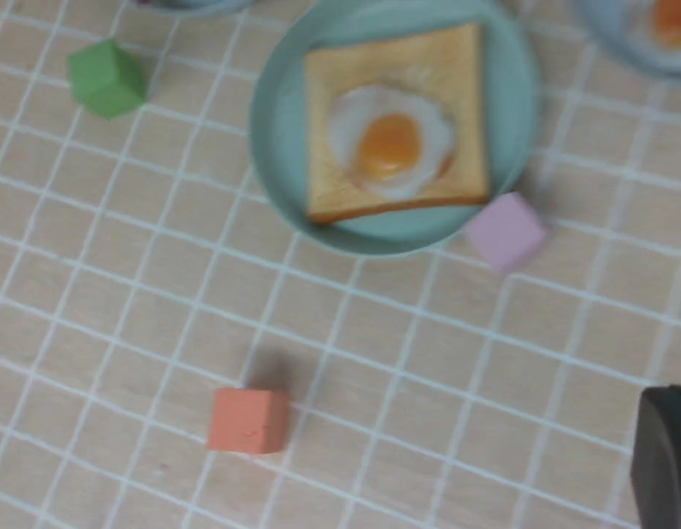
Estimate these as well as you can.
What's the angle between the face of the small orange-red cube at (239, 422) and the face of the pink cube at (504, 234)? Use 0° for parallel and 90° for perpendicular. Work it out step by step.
Normal (right, down, forward): [-0.28, -0.17, -0.95]
Other normal: [-0.30, -0.16, -0.94]
Result: 1°
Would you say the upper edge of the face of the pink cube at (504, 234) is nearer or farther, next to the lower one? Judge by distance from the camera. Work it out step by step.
Normal (right, down, forward): [-0.30, -0.16, -0.94]
Result: Farther
